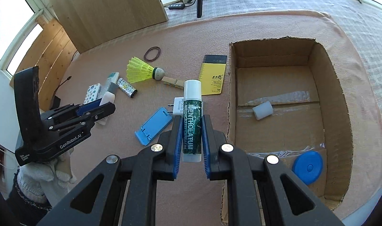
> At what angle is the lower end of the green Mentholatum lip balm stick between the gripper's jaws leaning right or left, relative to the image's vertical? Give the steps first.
Ends: lower (191, 162); upper (193, 79)
Result: left by 1 deg
